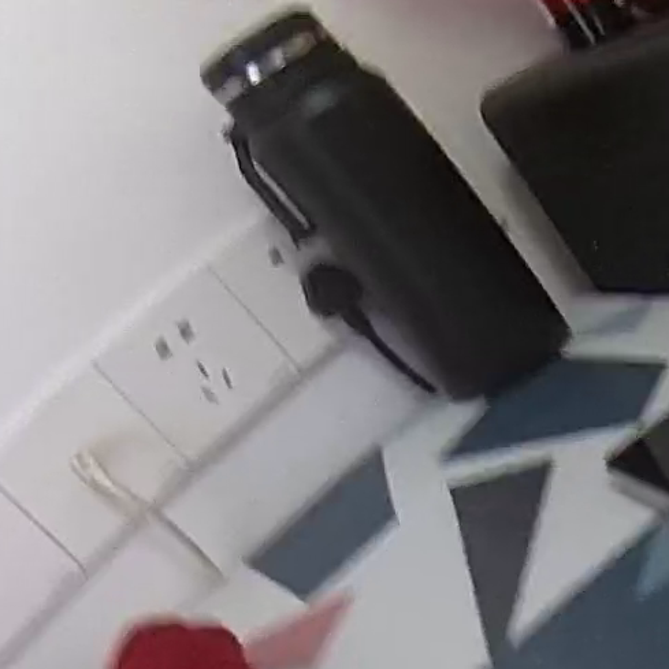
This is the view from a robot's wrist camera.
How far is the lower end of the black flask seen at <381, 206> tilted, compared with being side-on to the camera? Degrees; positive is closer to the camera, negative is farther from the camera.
-6
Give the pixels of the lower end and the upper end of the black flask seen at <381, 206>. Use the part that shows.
<527, 376> and <224, 49>
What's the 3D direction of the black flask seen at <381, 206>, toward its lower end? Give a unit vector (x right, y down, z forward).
(0.65, 0.74, 0.16)
